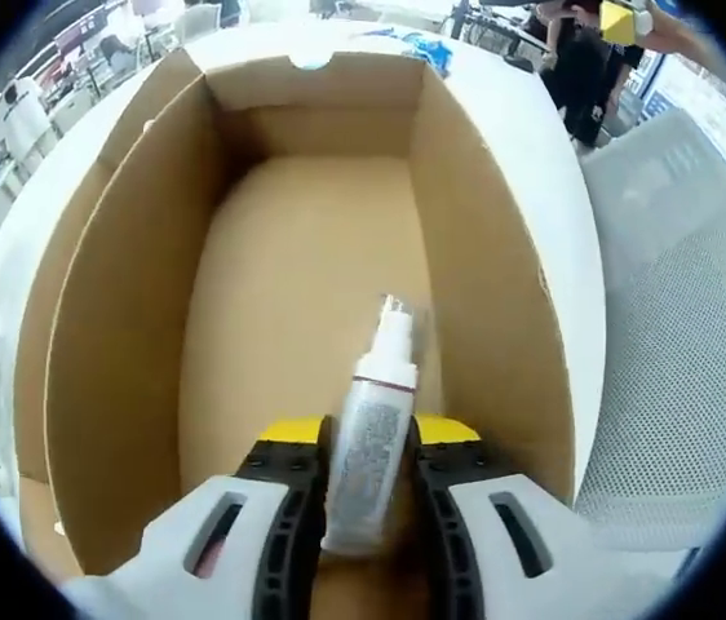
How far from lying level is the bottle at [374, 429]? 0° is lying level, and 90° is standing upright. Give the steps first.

Ends: lower [343, 557]; upper [398, 297]
Axis, upper to lower (right, down, forward): (-0.20, 0.85, -0.49)
Up: (0.08, -0.35, -0.93)
Result: 8 degrees

